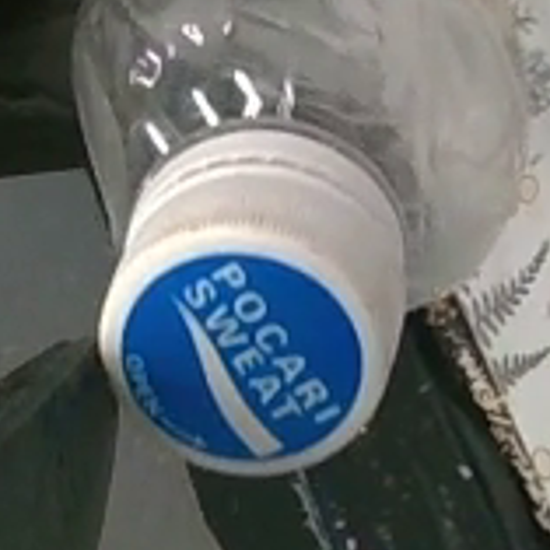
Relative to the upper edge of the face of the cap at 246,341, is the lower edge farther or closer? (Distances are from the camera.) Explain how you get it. Normal (right, down, forward): [-0.14, 0.41, -0.90]
Result: Farther.
